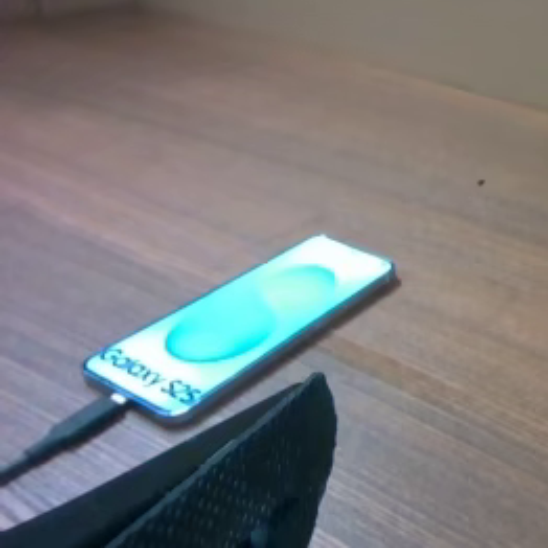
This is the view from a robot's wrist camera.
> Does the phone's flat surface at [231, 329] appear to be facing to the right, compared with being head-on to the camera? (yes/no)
No
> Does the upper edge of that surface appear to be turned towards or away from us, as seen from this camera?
Away from us
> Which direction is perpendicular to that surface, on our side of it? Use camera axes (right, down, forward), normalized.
x=-0.14, y=-0.83, z=-0.54
